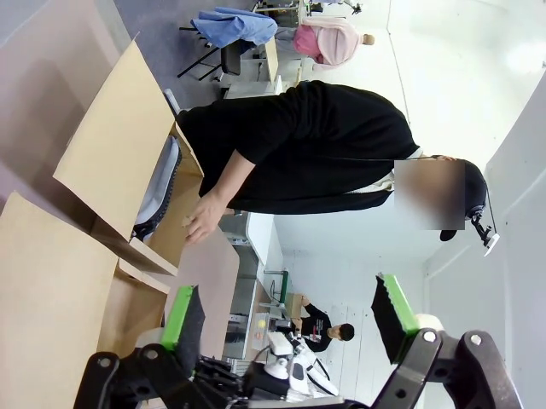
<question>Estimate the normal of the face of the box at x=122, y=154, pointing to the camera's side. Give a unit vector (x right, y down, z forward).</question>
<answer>x=0.99, y=0.08, z=-0.14</answer>
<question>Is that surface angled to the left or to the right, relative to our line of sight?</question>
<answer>right</answer>
